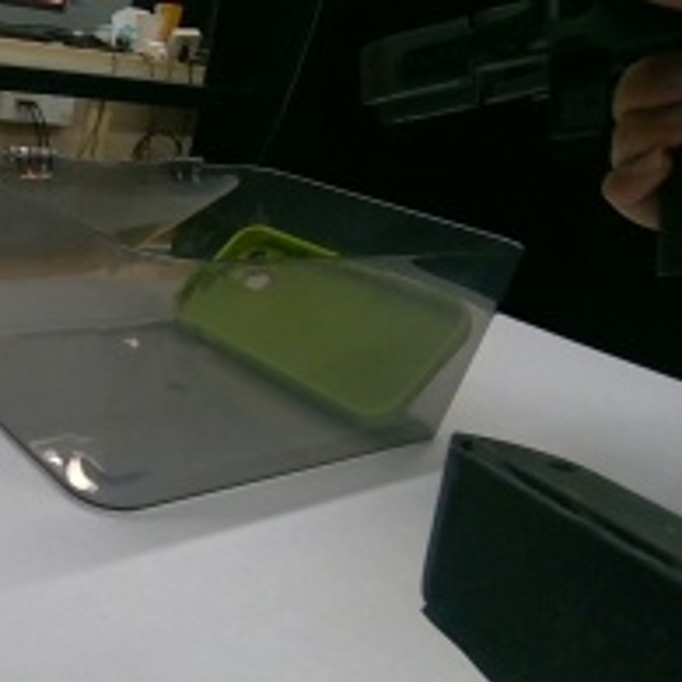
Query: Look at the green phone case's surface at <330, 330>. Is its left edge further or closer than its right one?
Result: closer
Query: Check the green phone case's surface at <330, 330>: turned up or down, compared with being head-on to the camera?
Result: down
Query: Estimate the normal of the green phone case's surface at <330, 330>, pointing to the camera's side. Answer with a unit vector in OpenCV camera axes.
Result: [0.75, 0.41, -0.52]
